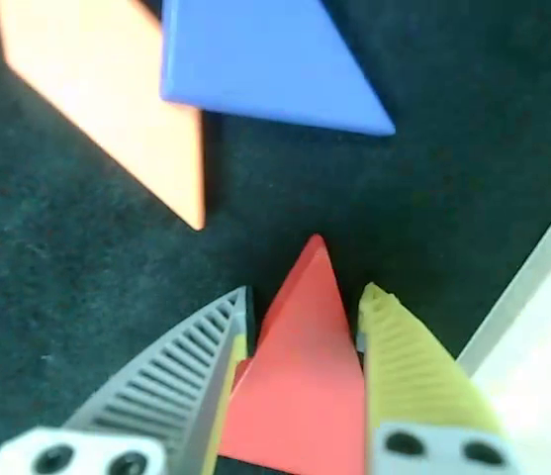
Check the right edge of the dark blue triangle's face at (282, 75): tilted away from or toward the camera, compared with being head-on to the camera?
away from the camera

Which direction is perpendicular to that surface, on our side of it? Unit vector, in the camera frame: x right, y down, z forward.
x=0.22, y=0.38, z=-0.90

